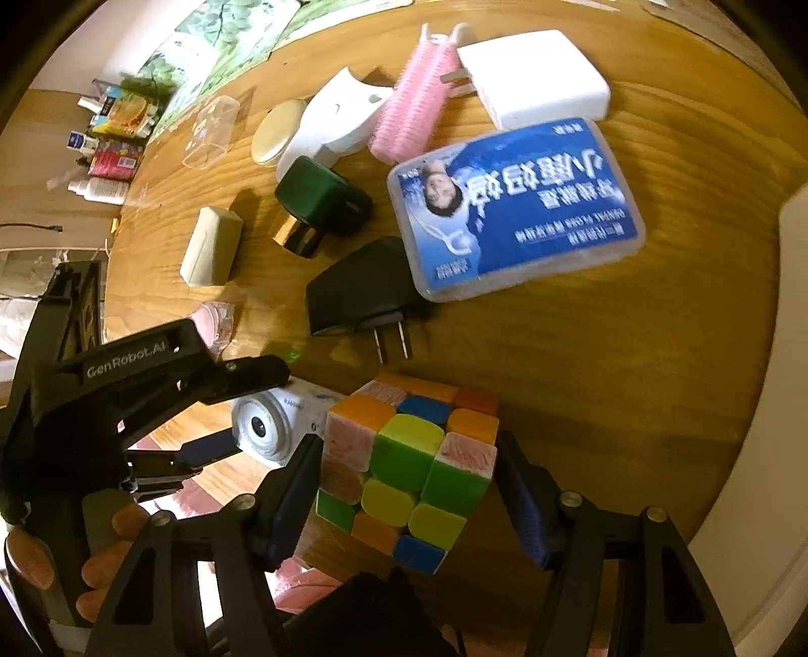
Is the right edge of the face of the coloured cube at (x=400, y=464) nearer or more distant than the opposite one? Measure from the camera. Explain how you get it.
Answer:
Normal (right, down, forward): (-0.38, 0.15, -0.91)
Result: Nearer.
